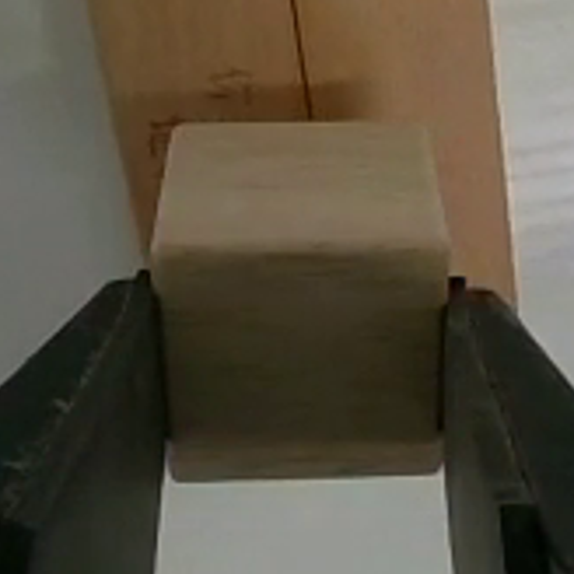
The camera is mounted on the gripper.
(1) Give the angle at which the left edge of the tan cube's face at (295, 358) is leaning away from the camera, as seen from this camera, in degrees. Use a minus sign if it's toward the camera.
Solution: 1
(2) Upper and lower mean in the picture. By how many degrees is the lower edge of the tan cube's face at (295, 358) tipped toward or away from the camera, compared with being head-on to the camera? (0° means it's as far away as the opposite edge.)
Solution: 18 deg away
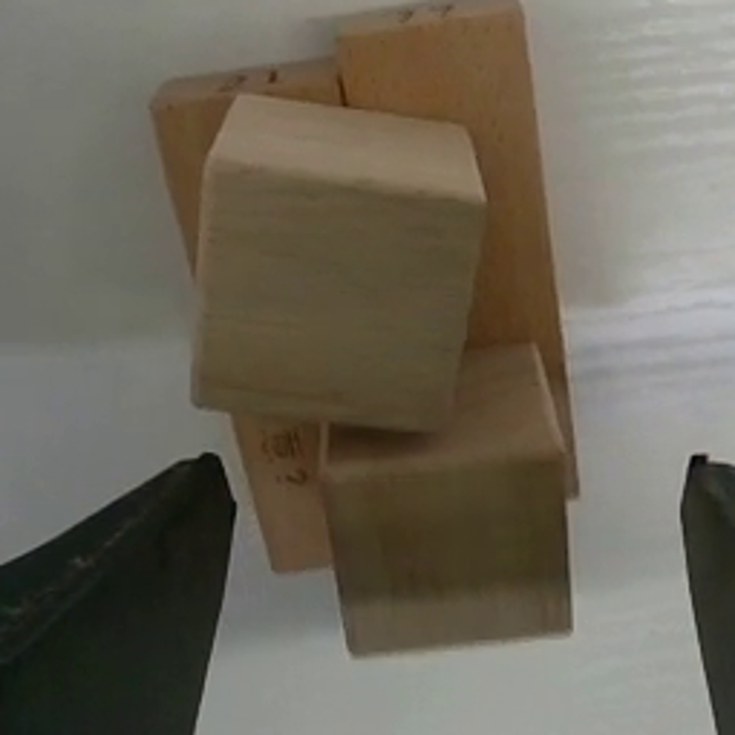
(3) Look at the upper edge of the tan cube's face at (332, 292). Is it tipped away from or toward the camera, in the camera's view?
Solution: Toward
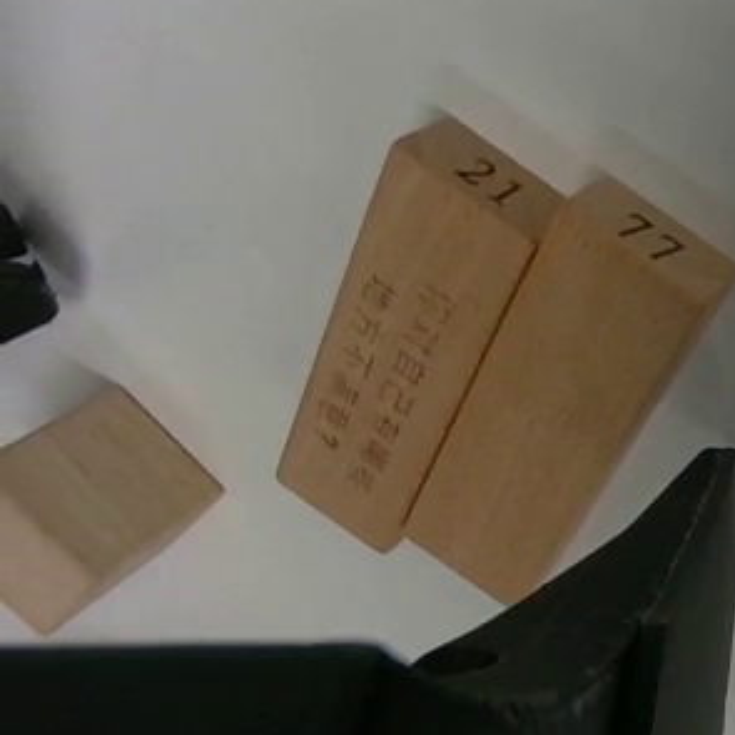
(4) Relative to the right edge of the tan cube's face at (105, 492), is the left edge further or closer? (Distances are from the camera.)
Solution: Closer
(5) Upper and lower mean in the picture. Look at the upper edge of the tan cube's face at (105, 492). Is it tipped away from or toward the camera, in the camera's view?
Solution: Away
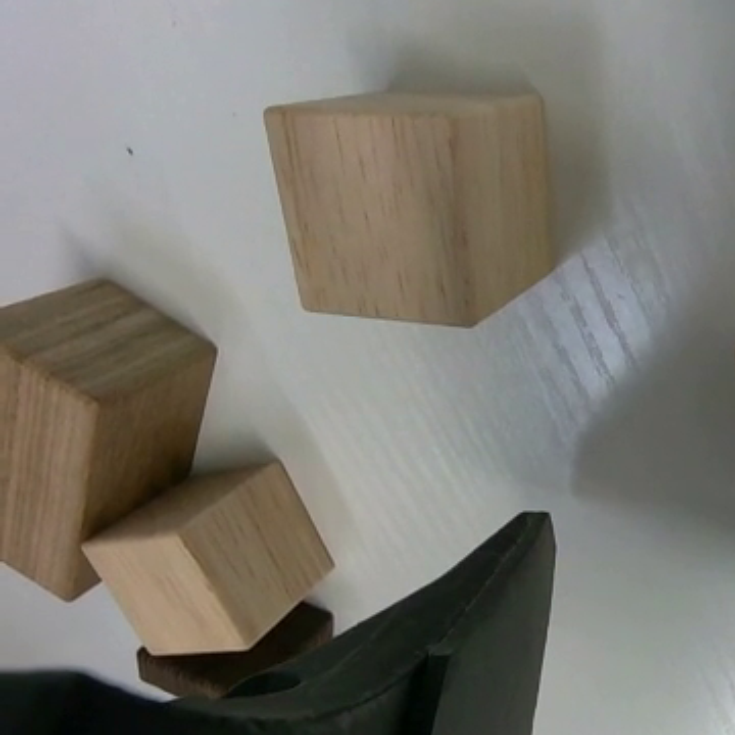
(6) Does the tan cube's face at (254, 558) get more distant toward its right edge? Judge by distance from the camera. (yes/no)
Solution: Yes
